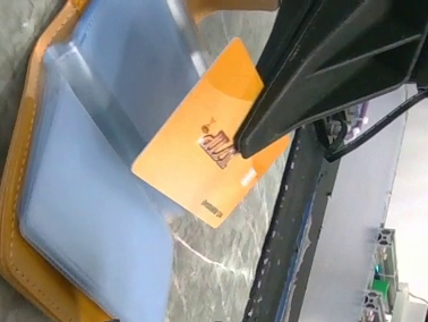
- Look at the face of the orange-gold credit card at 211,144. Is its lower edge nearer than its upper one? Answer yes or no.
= no
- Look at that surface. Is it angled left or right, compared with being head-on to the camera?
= right
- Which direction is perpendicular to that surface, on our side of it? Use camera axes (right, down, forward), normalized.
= (0.67, 0.53, -0.52)
